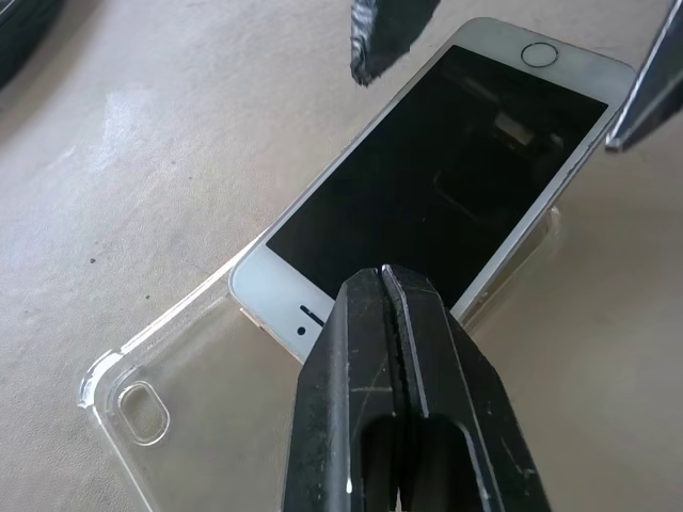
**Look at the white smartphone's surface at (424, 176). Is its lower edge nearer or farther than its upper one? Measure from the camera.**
Nearer.

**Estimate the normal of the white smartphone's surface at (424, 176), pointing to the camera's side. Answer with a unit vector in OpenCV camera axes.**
x=-0.20, y=-0.41, z=-0.89

